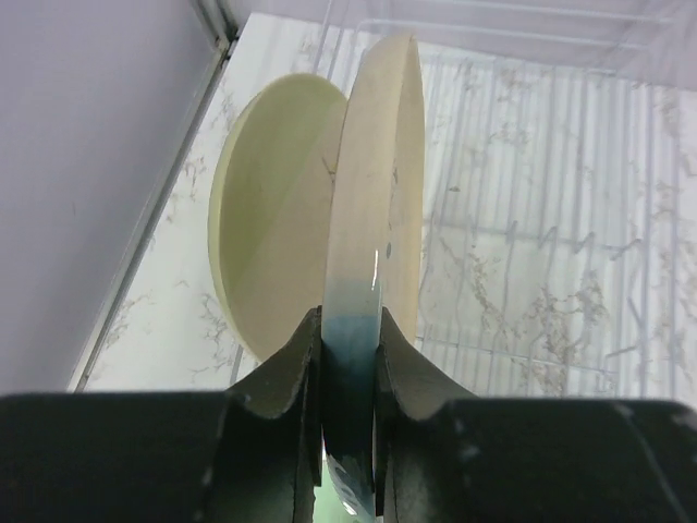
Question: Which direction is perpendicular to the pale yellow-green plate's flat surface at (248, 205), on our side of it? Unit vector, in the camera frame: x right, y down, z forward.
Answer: [0.88, 0.13, -0.46]

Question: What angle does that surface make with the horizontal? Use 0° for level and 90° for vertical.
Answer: 71°.

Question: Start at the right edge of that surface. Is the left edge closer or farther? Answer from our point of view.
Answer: Closer.

